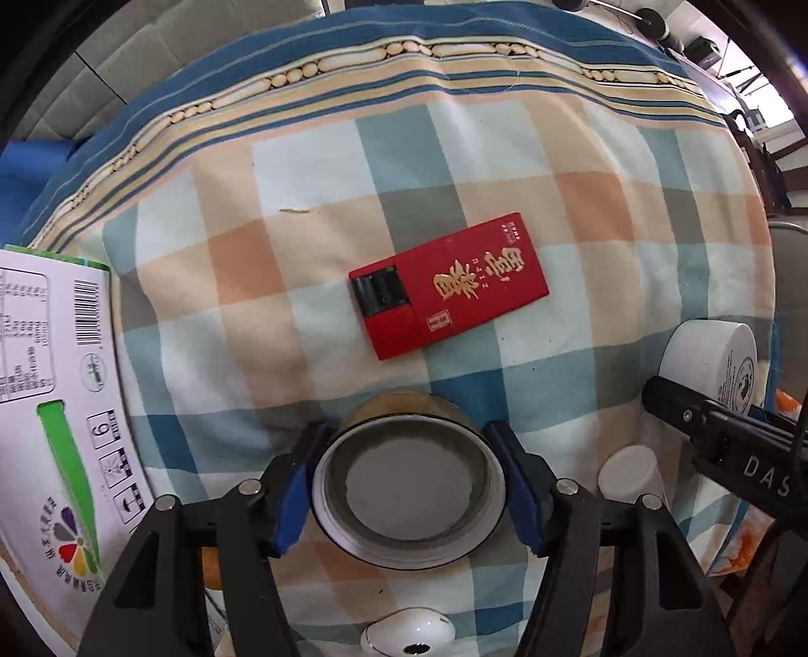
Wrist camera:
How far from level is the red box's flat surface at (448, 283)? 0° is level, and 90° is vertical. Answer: 3 degrees
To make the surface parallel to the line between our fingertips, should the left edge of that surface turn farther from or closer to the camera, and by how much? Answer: turn it farther from the camera by 1 degree
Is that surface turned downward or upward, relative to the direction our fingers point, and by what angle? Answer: upward by 9 degrees
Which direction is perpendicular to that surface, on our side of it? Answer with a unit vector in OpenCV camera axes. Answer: x=0.02, y=0.05, z=-1.00
